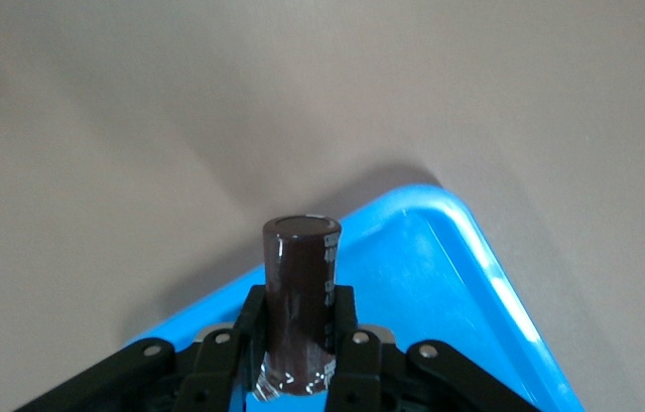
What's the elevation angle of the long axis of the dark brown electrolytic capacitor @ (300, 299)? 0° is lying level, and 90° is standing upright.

4°

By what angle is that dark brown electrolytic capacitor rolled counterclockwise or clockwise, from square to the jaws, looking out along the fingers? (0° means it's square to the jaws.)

2° clockwise

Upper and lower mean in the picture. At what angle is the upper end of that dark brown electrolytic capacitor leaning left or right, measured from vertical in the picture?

0°

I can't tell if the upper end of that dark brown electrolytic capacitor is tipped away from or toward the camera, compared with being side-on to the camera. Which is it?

toward the camera

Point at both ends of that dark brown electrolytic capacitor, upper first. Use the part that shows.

(300, 215) and (300, 394)

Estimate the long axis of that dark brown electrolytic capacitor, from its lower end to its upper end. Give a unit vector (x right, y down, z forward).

x=0.01, y=-0.99, z=-0.17

